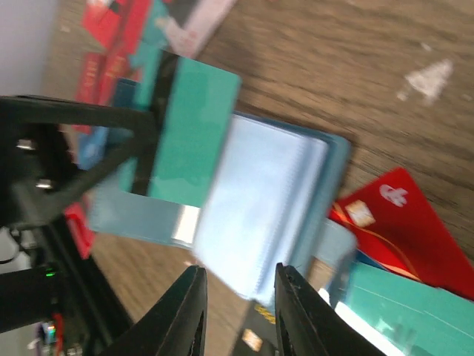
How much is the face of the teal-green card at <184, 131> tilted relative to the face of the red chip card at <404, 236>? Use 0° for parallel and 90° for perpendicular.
53°
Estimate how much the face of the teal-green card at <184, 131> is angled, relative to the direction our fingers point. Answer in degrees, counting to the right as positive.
12
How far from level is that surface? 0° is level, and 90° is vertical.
53°
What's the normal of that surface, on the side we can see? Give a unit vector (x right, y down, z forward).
x=0.19, y=0.27, z=-0.94
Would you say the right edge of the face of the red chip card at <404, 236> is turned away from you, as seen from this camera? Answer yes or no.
No
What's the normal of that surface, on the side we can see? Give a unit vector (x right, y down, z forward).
x=-0.62, y=-0.05, z=-0.78
